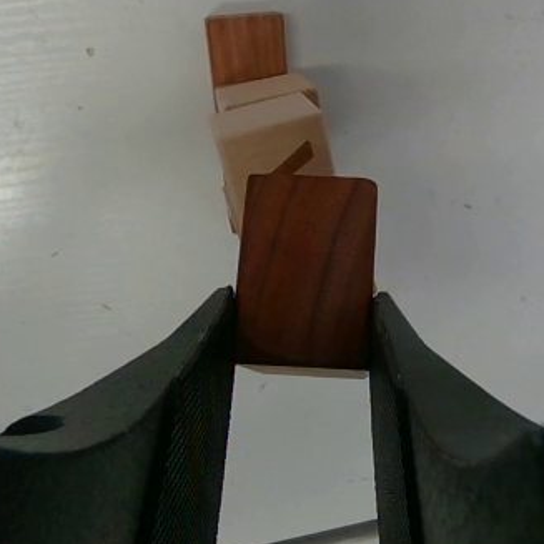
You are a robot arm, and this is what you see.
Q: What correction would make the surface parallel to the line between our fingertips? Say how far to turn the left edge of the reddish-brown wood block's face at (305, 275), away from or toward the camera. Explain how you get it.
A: Normal (right, down, forward): (0.01, -0.18, -0.98)
Line between the fingertips: (1.00, 0.01, -0.09)
Result: turn it 5° away from the camera
